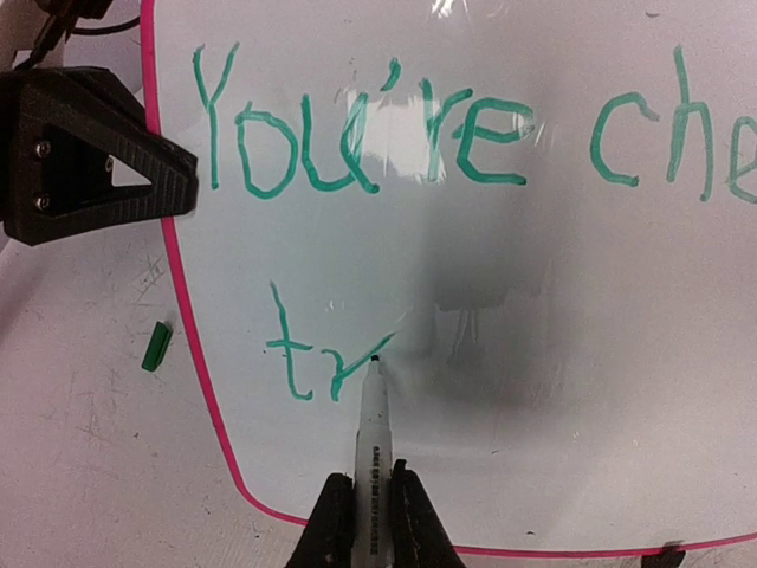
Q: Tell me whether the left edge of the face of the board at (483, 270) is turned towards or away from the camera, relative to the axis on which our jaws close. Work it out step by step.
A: Normal (right, down, forward): x=-0.22, y=0.41, z=-0.88
Line between the fingertips: x=1.00, y=-0.01, z=0.02
Result: away from the camera
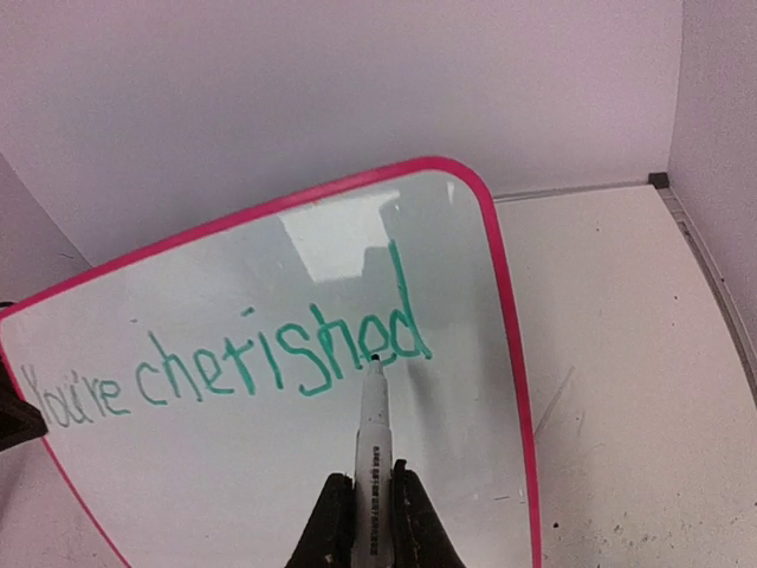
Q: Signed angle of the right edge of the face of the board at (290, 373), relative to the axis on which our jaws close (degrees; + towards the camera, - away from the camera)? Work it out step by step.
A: Normal (right, down, forward): x=-0.14, y=0.24, z=-0.96
Line between the fingertips: x=1.00, y=-0.01, z=0.02
Result: 9
